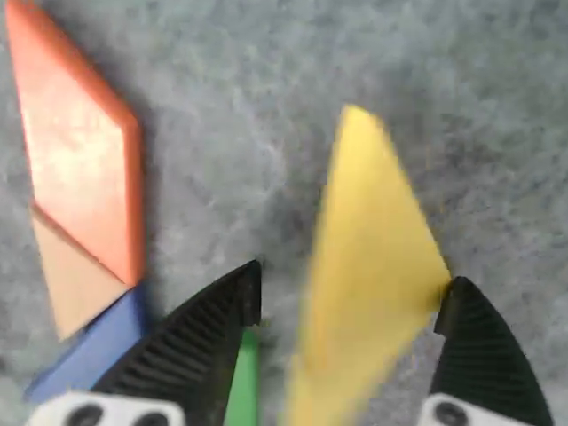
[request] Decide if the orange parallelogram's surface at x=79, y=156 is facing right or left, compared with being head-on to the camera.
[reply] Left.
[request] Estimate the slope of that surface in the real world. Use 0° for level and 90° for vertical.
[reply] 5 degrees.
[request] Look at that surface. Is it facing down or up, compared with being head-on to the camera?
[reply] Down.
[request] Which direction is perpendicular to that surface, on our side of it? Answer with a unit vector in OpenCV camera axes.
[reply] x=-0.12, y=0.45, z=-0.88
